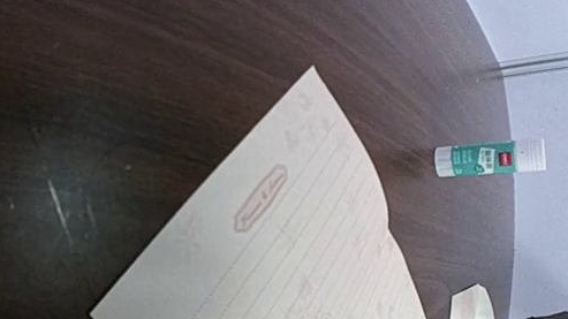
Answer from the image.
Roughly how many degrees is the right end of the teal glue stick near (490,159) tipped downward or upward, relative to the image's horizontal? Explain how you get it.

Ends: right (545,154); left (435,163)
Result: 5 degrees up.

